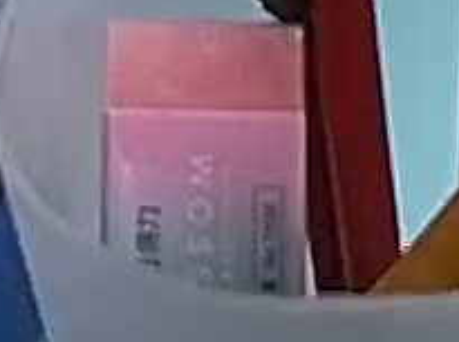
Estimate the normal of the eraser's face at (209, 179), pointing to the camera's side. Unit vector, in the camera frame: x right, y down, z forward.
(-0.01, -0.18, -0.98)
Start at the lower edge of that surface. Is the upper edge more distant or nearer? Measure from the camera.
more distant
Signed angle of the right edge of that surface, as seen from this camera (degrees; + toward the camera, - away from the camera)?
1
